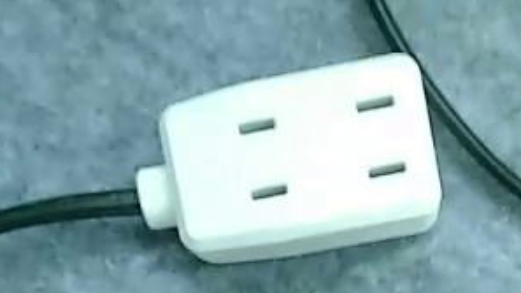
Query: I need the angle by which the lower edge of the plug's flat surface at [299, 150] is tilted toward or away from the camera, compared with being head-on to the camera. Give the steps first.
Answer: Normal (right, down, forward): x=-0.14, y=-0.21, z=-0.97
Result: Toward by 12 degrees
